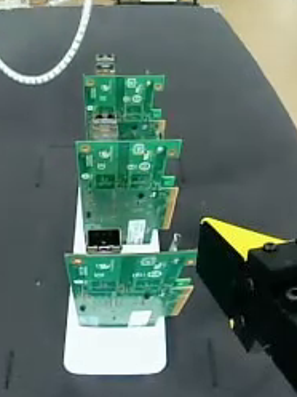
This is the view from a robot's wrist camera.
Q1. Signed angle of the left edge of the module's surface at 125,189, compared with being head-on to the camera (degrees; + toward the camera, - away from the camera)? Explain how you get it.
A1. Normal (right, down, forward): [0.09, 0.77, -0.64]
Result: 3

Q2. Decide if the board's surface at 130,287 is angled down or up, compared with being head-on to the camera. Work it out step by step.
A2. Normal (right, down, forward): [0.09, 0.78, -0.62]
Result: down

